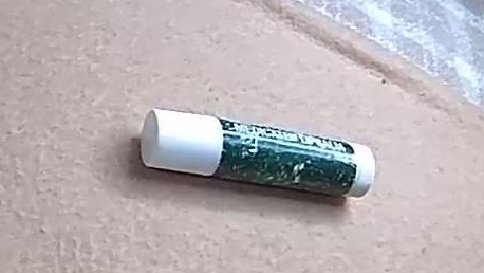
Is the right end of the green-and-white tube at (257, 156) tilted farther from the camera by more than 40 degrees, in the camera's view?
Nope
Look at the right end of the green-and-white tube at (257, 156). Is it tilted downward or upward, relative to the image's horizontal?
Down
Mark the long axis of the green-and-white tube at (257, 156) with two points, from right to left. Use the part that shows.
(374, 178) and (139, 138)
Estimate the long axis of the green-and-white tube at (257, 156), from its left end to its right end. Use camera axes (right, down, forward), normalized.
x=0.89, y=0.14, z=0.43
